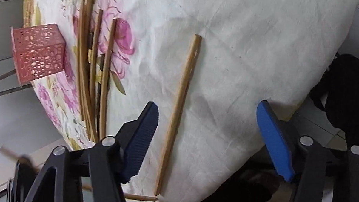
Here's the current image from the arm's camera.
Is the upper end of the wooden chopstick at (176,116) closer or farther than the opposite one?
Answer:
Closer.
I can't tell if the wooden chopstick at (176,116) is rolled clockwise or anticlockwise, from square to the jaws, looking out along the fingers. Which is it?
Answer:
Clockwise.
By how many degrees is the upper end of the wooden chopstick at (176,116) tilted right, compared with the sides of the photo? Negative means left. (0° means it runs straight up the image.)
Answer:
15
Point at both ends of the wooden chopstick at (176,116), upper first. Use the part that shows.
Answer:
(198,35) and (155,195)
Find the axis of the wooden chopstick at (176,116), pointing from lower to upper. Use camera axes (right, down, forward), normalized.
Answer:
(0.22, -0.79, -0.57)
